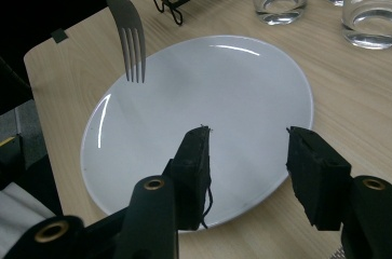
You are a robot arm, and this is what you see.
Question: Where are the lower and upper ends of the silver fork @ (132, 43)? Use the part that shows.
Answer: (139, 82) and (124, 0)

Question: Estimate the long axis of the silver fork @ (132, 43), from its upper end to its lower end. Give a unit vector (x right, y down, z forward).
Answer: [0.05, 0.84, 0.54]

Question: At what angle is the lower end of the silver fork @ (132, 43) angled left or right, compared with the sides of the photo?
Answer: right by 10 degrees

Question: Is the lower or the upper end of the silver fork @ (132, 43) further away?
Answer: the lower end

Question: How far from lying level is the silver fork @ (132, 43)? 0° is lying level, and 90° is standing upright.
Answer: 64 degrees

